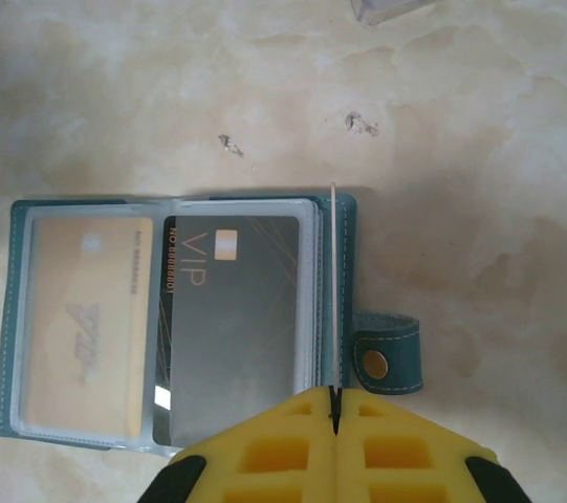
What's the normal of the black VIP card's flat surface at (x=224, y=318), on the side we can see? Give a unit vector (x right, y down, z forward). [-0.31, -0.07, -0.95]
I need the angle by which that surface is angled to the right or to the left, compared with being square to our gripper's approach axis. 13 degrees left
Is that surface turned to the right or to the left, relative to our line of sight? left
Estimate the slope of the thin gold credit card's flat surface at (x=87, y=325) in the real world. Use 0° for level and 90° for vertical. 1 degree
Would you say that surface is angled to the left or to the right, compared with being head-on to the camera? left
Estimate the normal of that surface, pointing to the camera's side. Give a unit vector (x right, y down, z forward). [-0.35, -0.07, -0.94]
